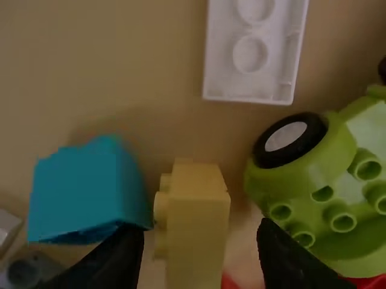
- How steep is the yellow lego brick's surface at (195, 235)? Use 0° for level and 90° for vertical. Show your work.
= Normal (right, down, forward): x=0.01, y=0.27, z=-0.96
Up: x=0.02, y=0.27, z=-0.96
Result: 0°.
